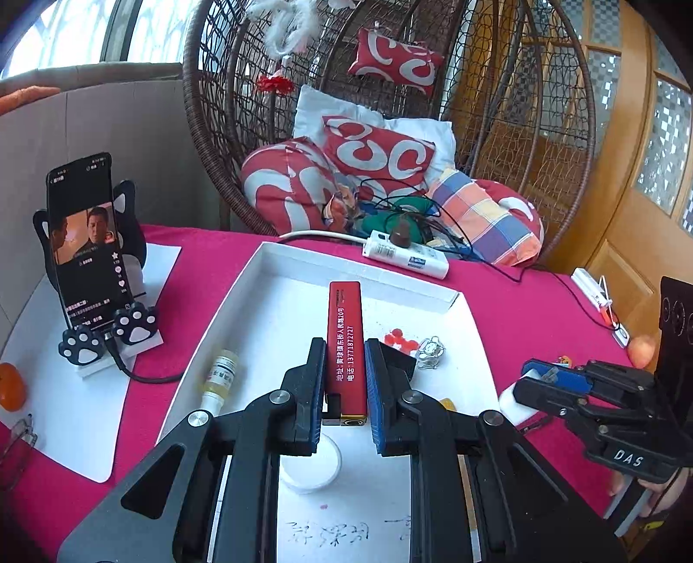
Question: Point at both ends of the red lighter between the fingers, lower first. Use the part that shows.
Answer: (x=348, y=425) and (x=343, y=281)

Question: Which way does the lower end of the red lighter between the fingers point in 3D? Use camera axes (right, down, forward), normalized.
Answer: [0.03, 0.69, -0.72]

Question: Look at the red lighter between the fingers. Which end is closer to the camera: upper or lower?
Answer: lower

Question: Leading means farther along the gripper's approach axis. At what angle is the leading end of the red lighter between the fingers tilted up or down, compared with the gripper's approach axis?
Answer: 29° up

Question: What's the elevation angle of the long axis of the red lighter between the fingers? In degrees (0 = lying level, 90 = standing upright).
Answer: 4°

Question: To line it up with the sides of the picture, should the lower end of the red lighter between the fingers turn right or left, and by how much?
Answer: turn it 2° left

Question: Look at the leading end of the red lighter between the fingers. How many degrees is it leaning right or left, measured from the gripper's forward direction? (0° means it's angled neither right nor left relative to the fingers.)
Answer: 1° left

